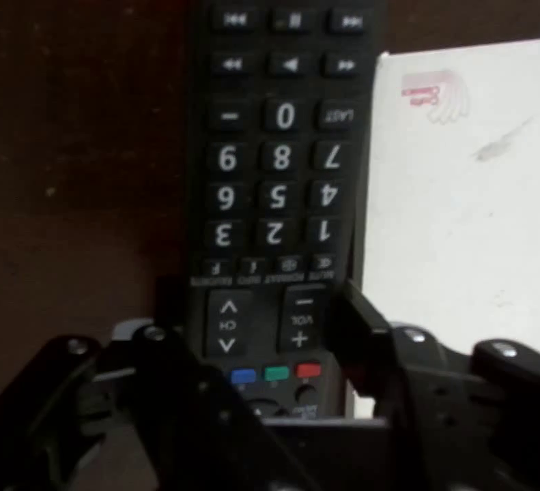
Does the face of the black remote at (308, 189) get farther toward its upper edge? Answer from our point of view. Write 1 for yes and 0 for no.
0
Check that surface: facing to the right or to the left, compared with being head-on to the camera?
Right
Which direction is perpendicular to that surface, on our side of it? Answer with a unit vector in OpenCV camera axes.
(0.32, 0.35, -0.88)
